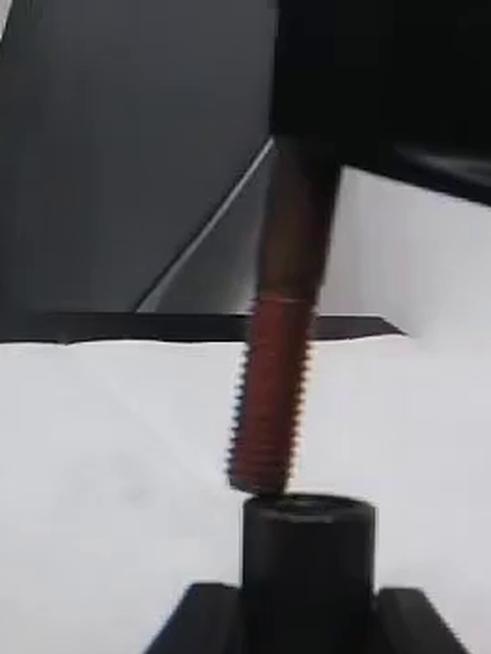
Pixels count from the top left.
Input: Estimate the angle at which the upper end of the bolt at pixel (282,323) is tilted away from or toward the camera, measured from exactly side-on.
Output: toward by 8 degrees
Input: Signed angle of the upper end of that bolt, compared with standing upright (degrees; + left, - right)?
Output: 11
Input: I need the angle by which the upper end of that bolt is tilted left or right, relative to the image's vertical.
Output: right by 9 degrees
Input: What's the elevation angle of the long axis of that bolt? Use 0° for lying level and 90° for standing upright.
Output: 75 degrees
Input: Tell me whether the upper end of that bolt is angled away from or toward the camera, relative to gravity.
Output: away
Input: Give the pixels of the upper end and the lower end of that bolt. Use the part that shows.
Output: (311,146) and (255,493)
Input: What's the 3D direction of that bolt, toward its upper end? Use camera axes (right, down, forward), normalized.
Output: x=0.15, y=-0.98, z=-0.14
